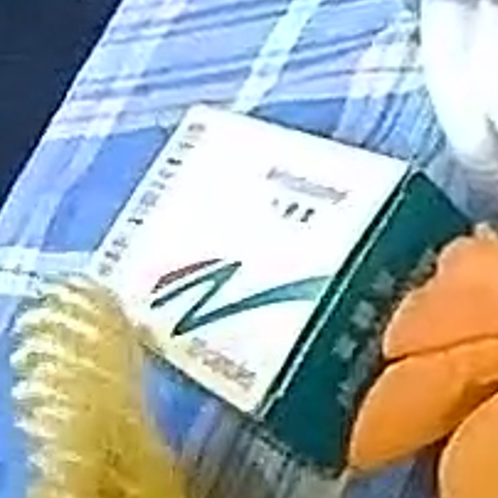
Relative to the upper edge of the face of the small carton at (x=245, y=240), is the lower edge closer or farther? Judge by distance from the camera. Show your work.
Normal (right, down, forward): x=-0.69, y=-0.55, z=-0.47
Result: Closer
